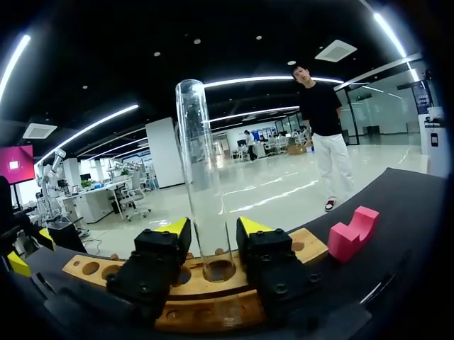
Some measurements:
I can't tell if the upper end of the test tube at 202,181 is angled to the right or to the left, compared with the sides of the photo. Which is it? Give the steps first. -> Ends: upper 188,79; lower 223,281
Result: To the left
